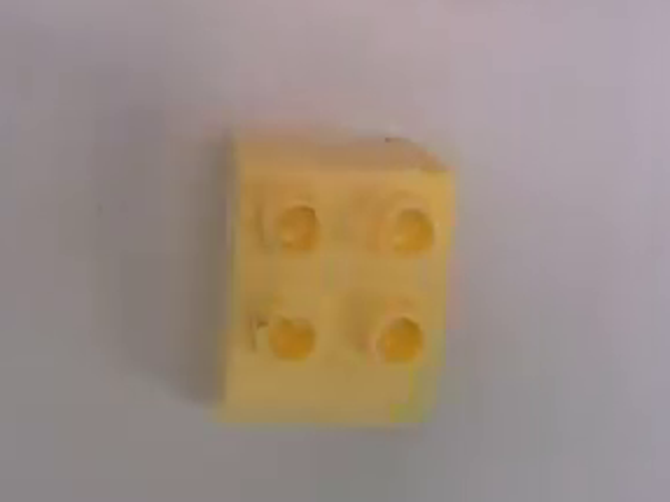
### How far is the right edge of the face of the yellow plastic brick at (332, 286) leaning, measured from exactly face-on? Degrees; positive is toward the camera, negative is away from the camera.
-12

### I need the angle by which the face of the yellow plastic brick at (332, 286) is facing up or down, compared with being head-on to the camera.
20° down

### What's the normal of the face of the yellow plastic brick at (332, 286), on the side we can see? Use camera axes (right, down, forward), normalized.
[0.20, 0.31, -0.93]

